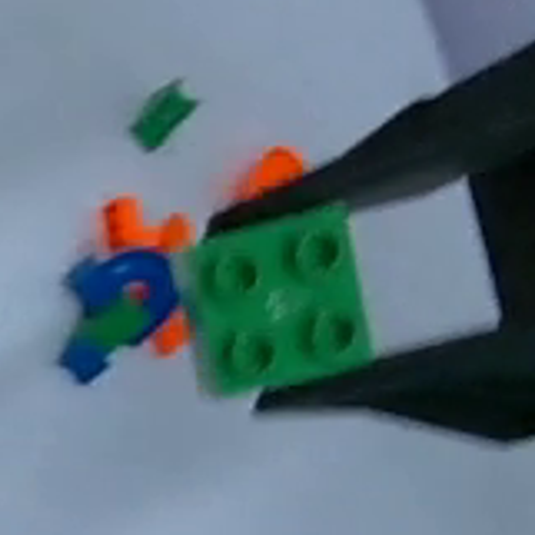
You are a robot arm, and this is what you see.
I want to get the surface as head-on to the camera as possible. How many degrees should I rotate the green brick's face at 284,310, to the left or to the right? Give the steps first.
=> Normal (right, down, forward): (0.22, -0.04, -0.97)
Result: Turn it to the left by 14°.
